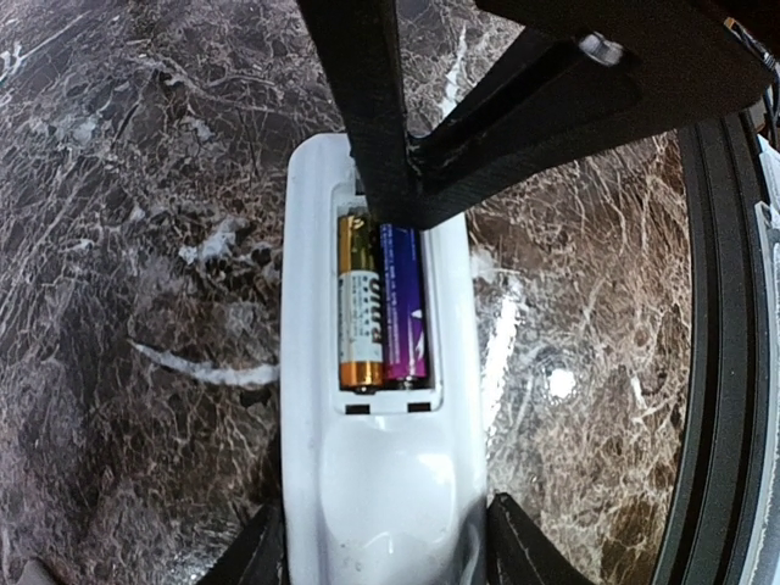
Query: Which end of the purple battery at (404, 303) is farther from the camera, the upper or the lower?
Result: the upper end
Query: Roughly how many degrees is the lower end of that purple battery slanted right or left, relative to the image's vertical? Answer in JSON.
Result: {"direction": "right", "degrees": 3}
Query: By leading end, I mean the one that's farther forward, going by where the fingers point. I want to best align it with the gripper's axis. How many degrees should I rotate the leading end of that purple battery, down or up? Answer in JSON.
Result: {"turn": "down", "degrees": 50}
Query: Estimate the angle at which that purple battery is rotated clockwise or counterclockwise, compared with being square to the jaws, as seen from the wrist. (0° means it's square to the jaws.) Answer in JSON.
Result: {"direction": "counterclockwise", "degrees": 1}
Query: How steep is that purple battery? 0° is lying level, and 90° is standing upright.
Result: 2 degrees
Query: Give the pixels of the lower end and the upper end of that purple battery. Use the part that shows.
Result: (407, 383) and (400, 223)
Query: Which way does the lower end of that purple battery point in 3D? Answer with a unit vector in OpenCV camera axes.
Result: [0.03, 0.96, -0.27]
